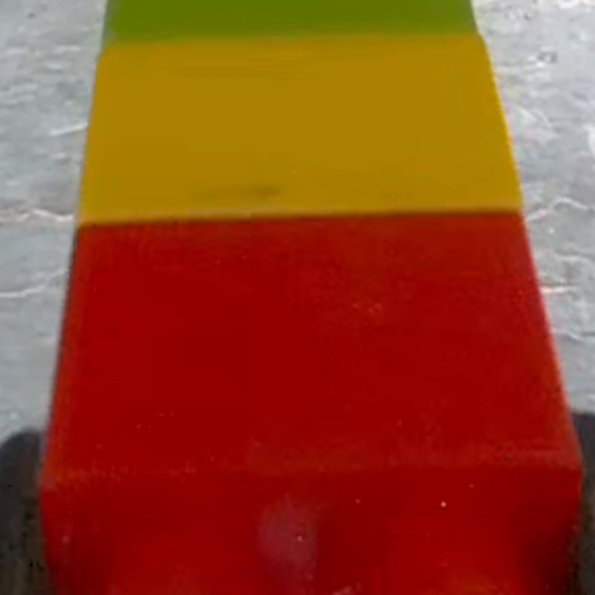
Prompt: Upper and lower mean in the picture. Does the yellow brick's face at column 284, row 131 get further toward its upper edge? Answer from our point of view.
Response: yes

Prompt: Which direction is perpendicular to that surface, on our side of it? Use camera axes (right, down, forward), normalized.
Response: (0.00, -0.66, -0.75)

